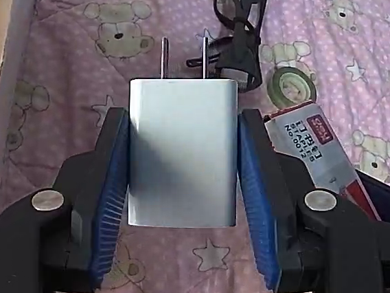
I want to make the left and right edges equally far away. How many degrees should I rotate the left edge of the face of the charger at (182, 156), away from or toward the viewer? turn it 3 degrees toward the viewer
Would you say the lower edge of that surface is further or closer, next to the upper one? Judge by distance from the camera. further
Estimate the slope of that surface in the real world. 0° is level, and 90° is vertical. 35 degrees
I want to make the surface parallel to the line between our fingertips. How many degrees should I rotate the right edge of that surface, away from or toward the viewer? turn it 4 degrees away from the viewer
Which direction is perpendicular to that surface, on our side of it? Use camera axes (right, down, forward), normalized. [-0.03, 0.12, -0.99]
